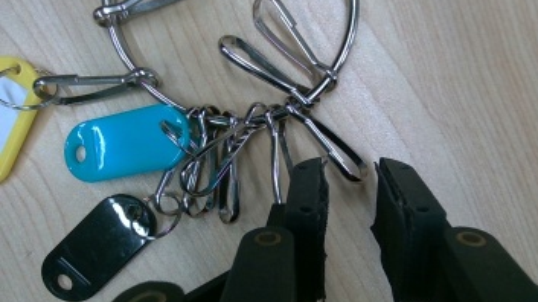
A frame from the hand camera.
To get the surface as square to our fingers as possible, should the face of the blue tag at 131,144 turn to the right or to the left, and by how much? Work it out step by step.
Normal (right, down, forward): [-0.21, 0.04, -0.98]
Fingers: [0.15, -0.26, 0.96]
Result: turn it 3 degrees right

